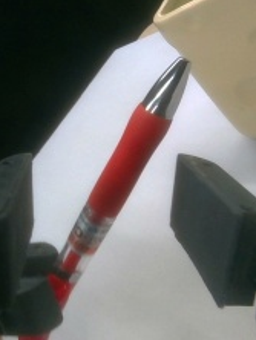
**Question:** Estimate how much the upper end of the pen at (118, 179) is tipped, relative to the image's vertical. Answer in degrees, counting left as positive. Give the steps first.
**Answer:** Ends: upper (184, 59); lower (51, 299)
Result: -29

